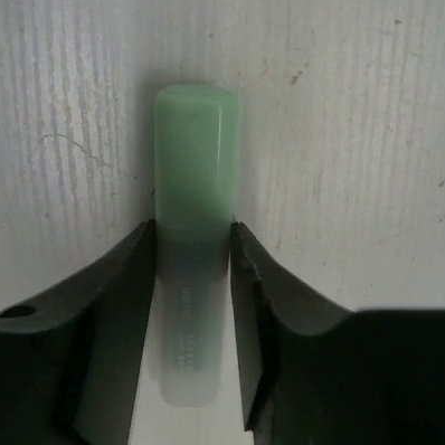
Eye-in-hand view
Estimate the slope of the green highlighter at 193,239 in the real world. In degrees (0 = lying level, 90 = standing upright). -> 1°
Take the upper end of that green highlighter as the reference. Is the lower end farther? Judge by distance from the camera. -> yep
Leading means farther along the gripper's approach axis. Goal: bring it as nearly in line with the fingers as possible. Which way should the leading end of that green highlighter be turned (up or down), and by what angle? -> turn it down by 61°
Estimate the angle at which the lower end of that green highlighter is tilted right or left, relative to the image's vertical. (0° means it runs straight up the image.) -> left by 2°
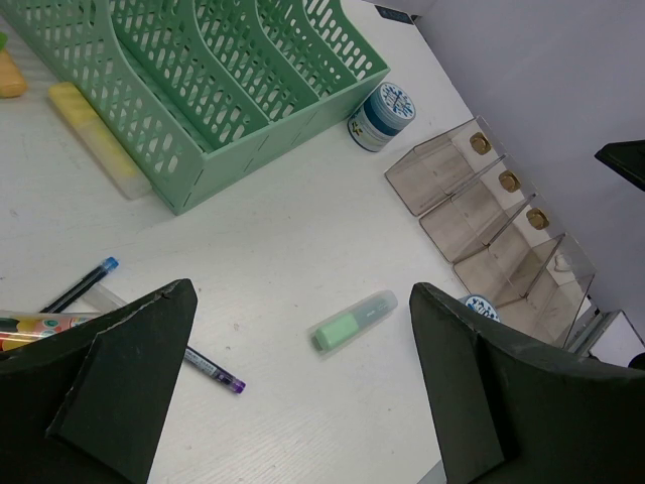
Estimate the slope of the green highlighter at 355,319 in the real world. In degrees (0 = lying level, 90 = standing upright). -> 4°
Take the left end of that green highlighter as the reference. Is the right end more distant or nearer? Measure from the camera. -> more distant
